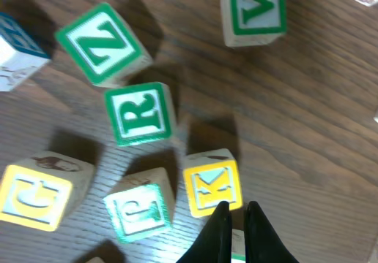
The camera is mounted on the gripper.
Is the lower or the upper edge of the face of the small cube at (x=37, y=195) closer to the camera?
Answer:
Upper.
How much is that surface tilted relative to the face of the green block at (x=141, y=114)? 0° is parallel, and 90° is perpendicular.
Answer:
0 deg.
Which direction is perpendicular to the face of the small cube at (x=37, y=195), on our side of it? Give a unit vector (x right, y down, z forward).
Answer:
[-0.02, 0.13, -0.99]
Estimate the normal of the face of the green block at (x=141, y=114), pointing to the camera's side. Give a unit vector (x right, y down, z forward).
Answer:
[-0.02, 0.14, -0.99]
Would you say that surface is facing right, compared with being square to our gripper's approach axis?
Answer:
Yes.
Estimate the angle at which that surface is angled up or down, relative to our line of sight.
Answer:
Down by 4 deg.
